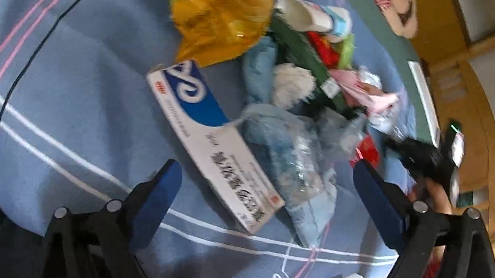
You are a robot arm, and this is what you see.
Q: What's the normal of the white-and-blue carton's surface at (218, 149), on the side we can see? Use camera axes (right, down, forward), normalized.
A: (0.52, -0.18, -0.83)
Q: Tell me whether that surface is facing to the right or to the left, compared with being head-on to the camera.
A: right
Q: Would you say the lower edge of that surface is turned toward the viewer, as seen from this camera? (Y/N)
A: Y
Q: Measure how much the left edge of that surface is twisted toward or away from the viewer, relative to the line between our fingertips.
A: 35° toward
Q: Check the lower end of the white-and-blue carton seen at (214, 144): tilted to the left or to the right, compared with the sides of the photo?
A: right
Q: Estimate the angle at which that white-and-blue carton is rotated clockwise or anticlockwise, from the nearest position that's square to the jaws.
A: 33° anticlockwise
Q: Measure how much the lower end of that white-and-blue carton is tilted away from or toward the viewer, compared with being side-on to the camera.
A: 6° away
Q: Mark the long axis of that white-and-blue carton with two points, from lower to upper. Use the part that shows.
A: (270, 221) and (165, 62)
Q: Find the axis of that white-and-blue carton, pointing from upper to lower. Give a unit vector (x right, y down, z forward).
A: (0.54, 0.83, 0.15)
